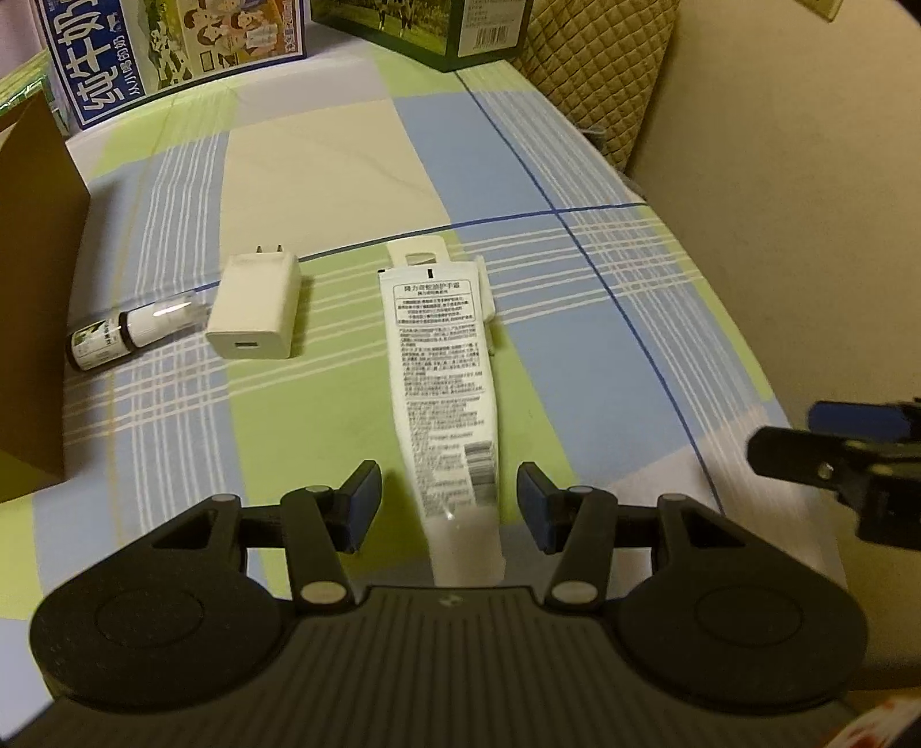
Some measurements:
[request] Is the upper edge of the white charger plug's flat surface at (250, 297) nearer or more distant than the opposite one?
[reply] more distant
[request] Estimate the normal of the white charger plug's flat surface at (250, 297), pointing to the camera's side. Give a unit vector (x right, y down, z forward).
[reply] [0.11, -0.45, -0.89]
